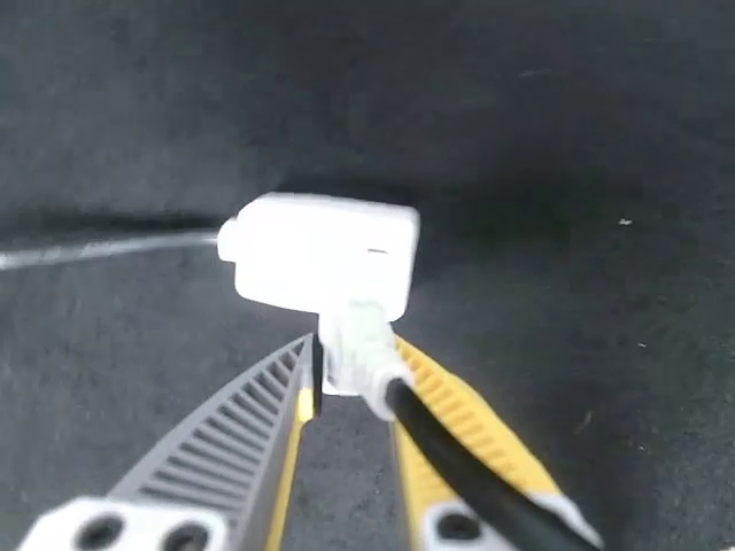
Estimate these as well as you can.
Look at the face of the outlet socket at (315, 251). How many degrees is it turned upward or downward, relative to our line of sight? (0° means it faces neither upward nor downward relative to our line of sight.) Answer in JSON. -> {"direction": "down", "degrees": 5}
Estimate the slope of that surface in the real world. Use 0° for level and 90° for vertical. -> 11°
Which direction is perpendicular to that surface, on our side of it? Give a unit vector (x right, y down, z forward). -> [-0.05, 0.13, -0.99]
